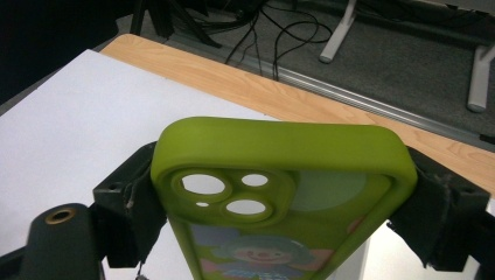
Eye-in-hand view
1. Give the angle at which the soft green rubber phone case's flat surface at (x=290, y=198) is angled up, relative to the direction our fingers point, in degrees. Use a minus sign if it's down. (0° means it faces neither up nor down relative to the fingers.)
-27
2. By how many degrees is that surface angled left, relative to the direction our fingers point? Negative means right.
1
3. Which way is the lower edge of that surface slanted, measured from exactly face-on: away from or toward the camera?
Away.
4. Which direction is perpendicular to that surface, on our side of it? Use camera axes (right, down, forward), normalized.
[-0.02, 0.71, -0.70]
